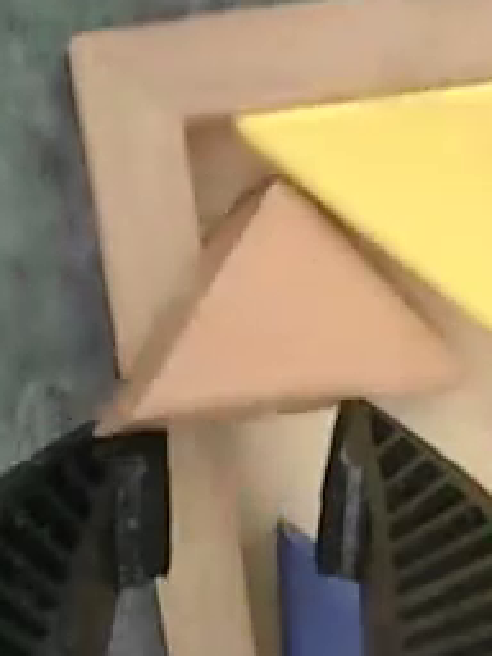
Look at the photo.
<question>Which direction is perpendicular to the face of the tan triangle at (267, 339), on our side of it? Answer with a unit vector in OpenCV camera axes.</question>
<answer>(0.23, -0.10, -0.97)</answer>
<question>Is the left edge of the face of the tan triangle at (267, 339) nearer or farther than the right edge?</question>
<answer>nearer</answer>
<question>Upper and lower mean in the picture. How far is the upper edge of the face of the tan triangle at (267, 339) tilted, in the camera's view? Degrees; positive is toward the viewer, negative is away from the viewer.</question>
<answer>-5</answer>
